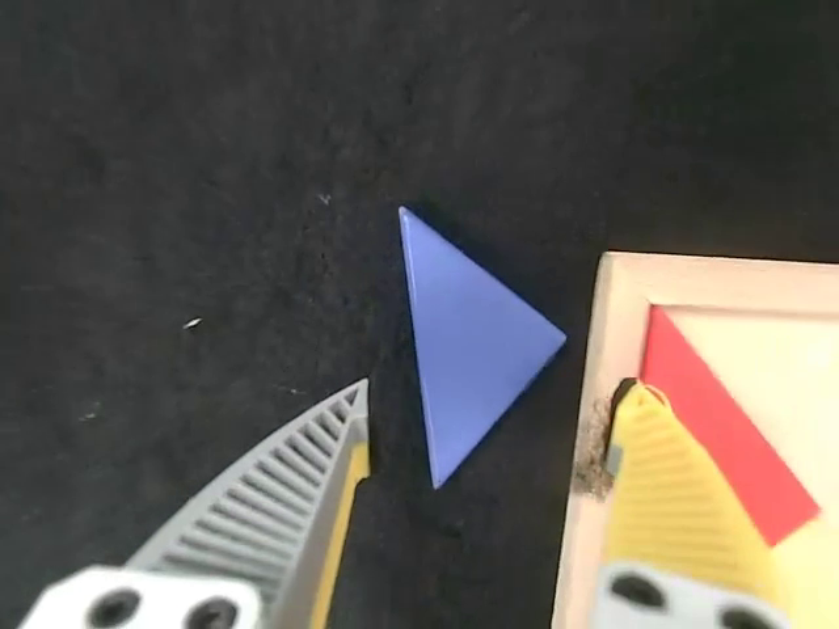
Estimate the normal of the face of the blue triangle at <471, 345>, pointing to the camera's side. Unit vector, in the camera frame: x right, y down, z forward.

[0.00, 0.24, -0.97]

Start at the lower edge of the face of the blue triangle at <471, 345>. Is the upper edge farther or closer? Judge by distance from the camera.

Closer

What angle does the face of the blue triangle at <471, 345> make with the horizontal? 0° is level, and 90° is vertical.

3 deg

